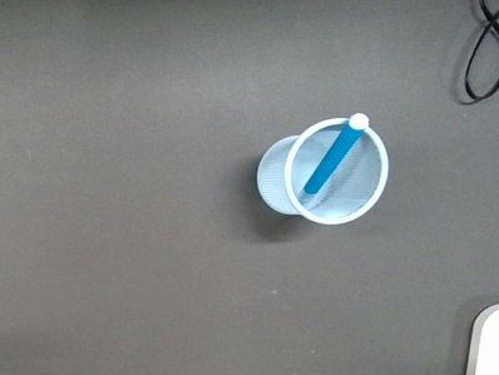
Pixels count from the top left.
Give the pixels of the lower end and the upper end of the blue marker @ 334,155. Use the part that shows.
307,193 and 364,114
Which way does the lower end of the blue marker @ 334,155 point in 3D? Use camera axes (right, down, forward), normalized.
(-0.28, 0.57, 0.78)
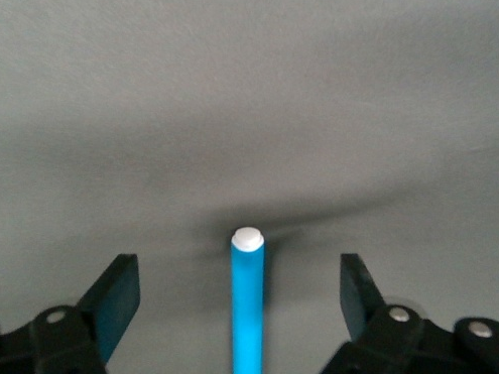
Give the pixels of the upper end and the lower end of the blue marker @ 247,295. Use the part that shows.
248,227 and 246,373
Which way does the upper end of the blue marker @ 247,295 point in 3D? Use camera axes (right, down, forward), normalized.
(0.01, -0.86, -0.51)
